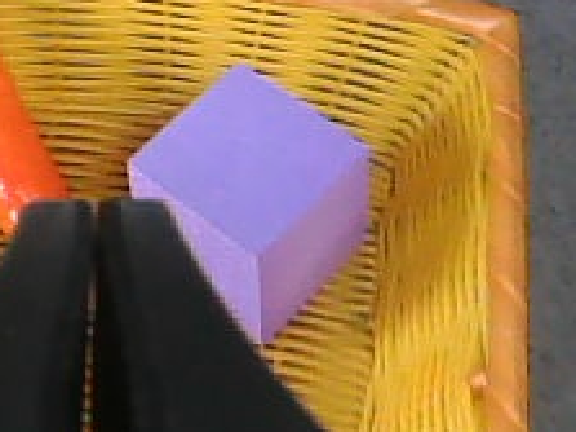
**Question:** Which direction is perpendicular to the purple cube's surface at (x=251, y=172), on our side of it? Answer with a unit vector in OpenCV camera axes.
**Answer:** (-0.01, -0.55, -0.84)

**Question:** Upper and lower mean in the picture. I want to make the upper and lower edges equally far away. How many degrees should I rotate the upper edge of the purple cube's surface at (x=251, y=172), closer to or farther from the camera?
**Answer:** turn it 35 deg closer to the camera

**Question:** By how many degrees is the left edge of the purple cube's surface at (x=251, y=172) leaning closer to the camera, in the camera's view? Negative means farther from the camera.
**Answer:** -2

